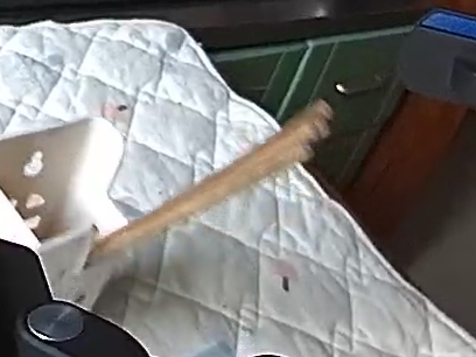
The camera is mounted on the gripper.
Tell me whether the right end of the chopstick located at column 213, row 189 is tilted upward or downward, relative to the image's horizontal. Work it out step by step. Ends: right column 335, row 117; left column 86, row 254
Result: Up
